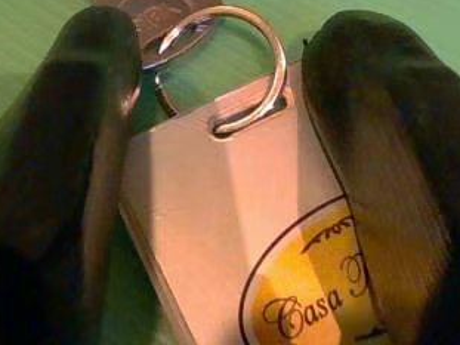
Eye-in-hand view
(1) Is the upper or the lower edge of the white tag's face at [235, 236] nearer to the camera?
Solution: Lower.
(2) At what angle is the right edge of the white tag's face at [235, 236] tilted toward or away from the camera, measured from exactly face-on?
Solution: 4 degrees away.
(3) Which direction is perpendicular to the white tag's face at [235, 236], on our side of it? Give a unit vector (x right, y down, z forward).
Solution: (0.07, -0.28, -0.96)
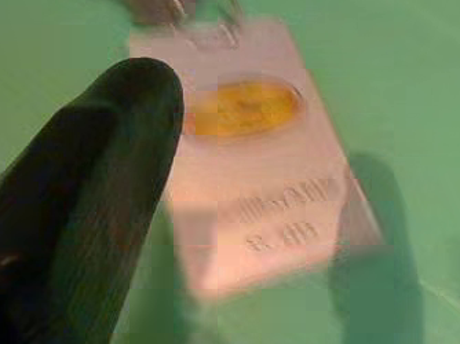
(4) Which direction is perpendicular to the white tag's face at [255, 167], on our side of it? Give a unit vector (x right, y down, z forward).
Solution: (0.04, -0.46, -0.89)
